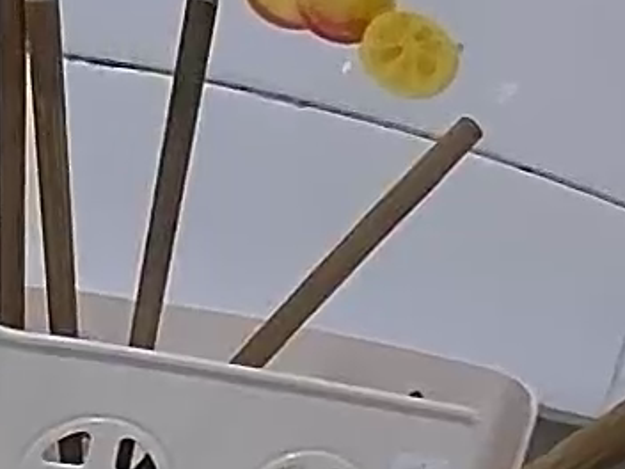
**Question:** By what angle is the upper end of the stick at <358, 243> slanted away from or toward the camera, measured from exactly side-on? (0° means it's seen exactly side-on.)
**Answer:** toward by 2 degrees

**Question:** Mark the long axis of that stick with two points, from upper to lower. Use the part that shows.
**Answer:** <475, 122> and <240, 368>

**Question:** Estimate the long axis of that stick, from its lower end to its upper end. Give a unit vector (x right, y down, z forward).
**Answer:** x=0.67, y=-0.74, z=-0.05

